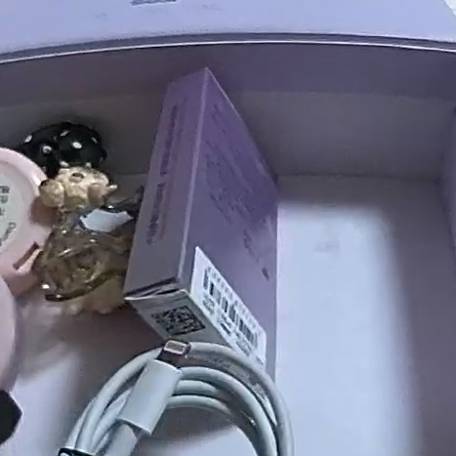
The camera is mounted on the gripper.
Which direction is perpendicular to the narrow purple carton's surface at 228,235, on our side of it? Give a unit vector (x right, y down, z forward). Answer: [0.88, -0.31, -0.37]
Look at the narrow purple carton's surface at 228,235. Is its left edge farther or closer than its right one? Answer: Closer
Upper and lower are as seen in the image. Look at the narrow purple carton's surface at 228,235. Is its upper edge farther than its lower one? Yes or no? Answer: Yes
